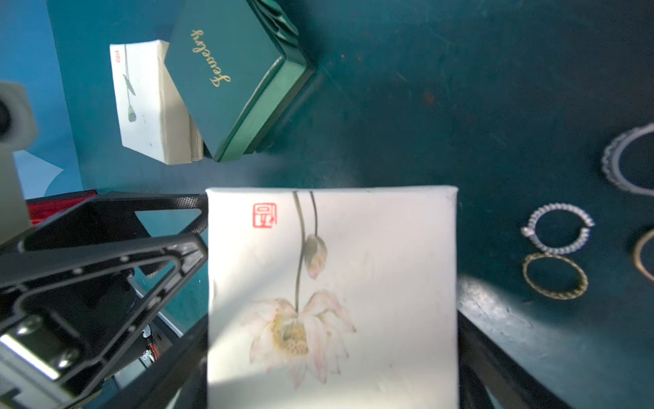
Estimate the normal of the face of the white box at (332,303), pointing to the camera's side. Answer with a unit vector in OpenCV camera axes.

x=-0.02, y=0.02, z=-1.00

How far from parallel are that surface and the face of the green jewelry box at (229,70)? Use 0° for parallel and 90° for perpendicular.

32 degrees

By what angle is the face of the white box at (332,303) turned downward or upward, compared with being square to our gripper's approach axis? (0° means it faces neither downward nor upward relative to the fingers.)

27 degrees upward

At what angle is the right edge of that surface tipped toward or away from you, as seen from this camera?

0 degrees

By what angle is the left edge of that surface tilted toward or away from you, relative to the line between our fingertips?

1 degree away from me

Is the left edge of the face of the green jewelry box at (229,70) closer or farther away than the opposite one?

farther away

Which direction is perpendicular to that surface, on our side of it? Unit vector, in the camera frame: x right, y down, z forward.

x=-0.51, y=0.20, z=-0.84

